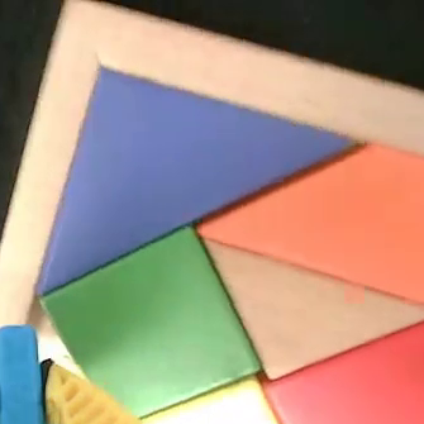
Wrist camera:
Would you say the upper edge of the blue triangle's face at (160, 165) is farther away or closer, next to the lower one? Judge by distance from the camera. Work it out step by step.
Normal (right, down, forward): [0.16, 0.24, -0.96]
Result: Closer
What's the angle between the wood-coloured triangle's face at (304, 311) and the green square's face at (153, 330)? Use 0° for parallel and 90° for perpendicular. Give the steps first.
Normal (right, down, forward): [0.14, 0.16, -0.98]
Other normal: [0.15, 0.17, -0.98]
Result: 1 degree
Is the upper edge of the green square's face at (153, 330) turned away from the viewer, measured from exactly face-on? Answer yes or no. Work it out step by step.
Normal (right, down, forward): [0.15, 0.17, -0.98]
Result: No
